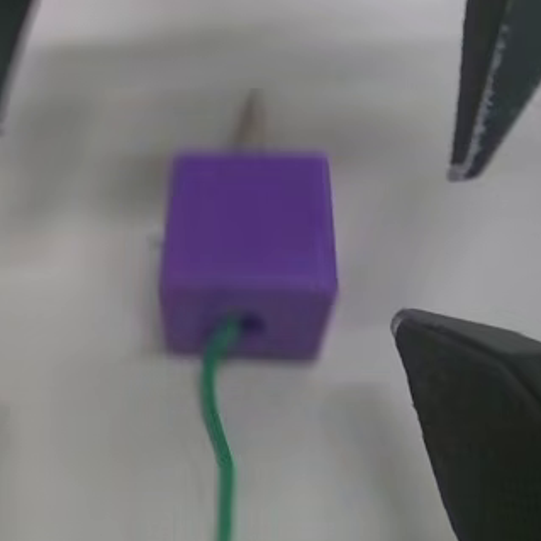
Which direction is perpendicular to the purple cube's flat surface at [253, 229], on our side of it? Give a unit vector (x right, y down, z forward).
[0.07, -0.53, -0.84]

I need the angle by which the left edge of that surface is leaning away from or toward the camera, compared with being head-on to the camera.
toward by 3 deg

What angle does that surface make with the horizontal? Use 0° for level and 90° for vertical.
1 deg

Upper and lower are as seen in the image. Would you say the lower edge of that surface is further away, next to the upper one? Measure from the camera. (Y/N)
N

